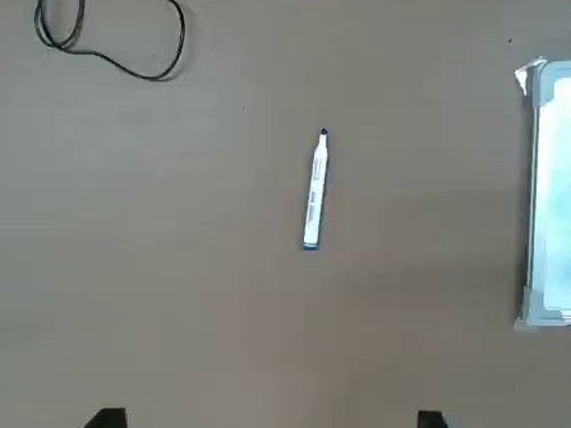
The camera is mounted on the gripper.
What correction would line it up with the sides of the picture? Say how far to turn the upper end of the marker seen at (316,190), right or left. turn it left by 7°
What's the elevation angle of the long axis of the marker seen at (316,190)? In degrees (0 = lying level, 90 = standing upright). 4°
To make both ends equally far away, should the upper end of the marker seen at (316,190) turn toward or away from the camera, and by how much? 0°
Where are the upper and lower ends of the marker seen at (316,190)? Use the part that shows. (323,129) and (309,249)
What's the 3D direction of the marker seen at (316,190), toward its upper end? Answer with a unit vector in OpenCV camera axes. (0.11, -0.99, -0.05)
